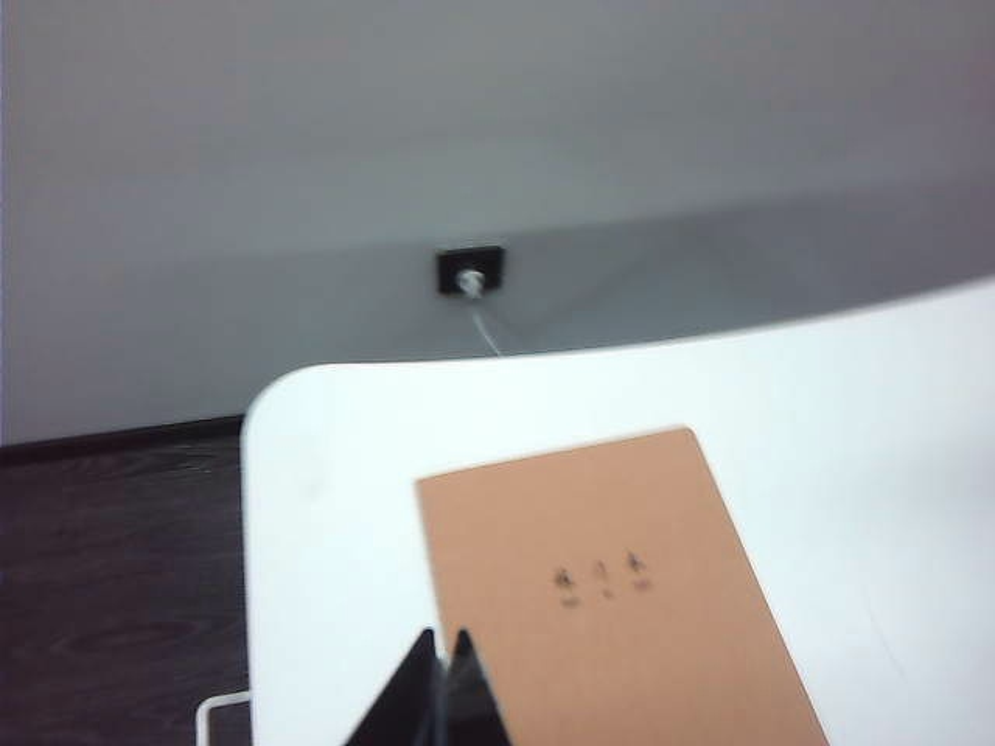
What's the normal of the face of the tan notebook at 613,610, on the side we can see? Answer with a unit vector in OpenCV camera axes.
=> (0.05, -0.55, -0.83)
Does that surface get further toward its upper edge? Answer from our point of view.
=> Yes
